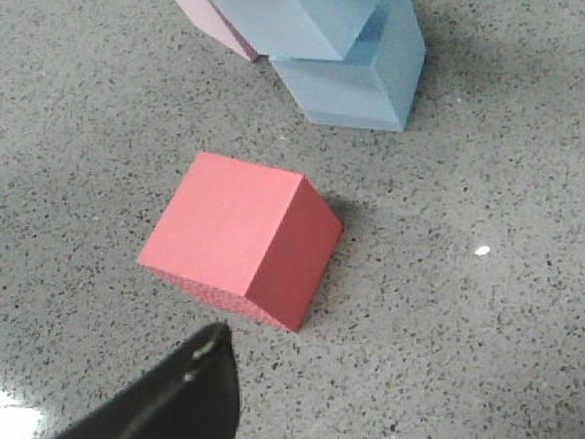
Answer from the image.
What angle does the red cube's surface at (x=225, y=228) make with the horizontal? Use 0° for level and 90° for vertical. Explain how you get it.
Normal (right, down, forward): x=-0.37, y=-0.42, z=-0.83
Up: x=-0.37, y=-0.42, z=-0.83
Result: 0°
